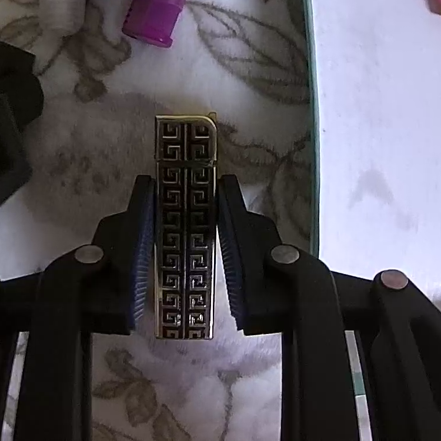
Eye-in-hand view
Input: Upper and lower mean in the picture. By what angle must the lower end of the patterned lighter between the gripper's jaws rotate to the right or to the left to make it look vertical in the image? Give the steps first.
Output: Ends: lower (186, 340); upper (184, 113)
Result: 0°.
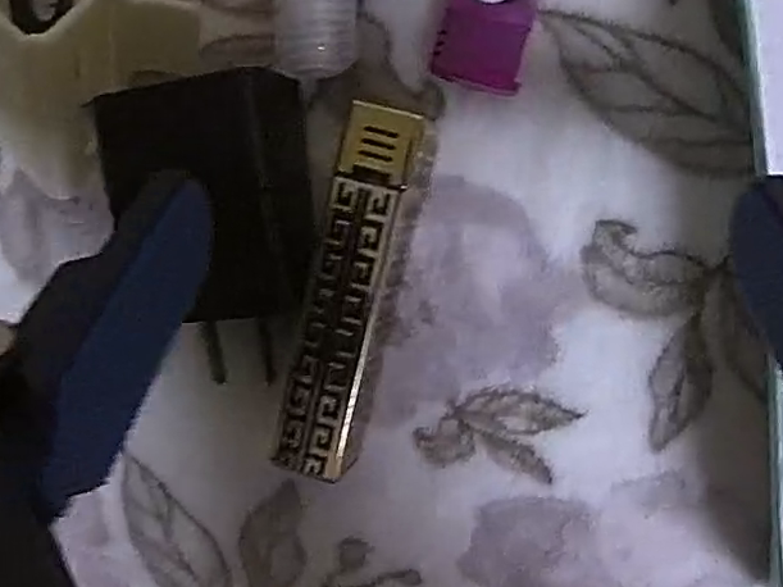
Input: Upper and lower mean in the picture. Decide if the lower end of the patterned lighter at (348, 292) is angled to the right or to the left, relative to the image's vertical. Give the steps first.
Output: Ends: lower (308, 476); upper (389, 107)
Result: To the left.
